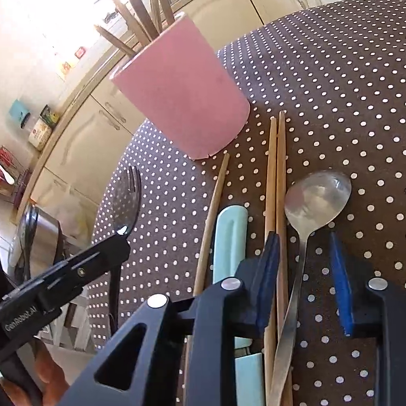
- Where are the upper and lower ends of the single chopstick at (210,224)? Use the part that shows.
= (227,152) and (197,296)
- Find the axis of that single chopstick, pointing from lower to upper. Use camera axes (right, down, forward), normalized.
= x=0.24, y=-0.91, z=0.33
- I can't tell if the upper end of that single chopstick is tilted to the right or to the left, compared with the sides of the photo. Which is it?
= right
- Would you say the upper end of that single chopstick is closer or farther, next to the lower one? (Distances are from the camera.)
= farther
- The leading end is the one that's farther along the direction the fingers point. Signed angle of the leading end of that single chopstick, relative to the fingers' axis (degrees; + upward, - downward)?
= 45
